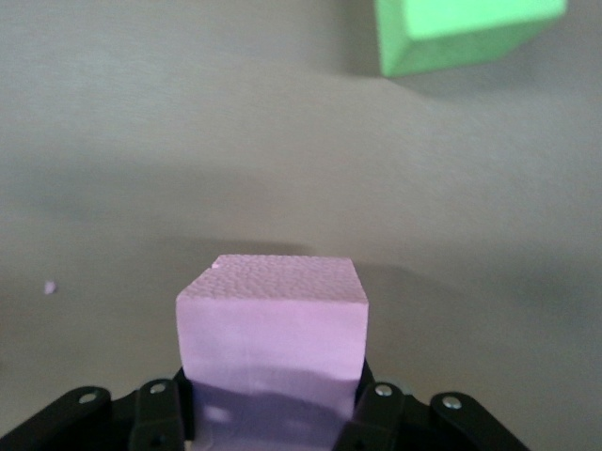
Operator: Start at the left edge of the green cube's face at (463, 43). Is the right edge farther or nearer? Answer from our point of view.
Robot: farther
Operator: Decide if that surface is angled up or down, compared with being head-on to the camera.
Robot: down
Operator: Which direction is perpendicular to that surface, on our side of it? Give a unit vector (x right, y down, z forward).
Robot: (0.15, 0.98, 0.13)
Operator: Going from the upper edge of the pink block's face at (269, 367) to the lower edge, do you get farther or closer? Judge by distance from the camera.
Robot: farther
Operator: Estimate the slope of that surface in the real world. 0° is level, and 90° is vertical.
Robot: 4 deg
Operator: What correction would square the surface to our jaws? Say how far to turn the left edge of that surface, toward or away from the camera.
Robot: turn it 1 deg toward the camera
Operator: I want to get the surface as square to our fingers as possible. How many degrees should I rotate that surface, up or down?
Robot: turn it 8 deg up
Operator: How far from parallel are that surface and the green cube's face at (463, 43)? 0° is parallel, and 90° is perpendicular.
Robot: 85 deg
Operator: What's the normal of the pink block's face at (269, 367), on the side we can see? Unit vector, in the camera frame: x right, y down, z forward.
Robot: (-0.02, 0.22, -0.98)
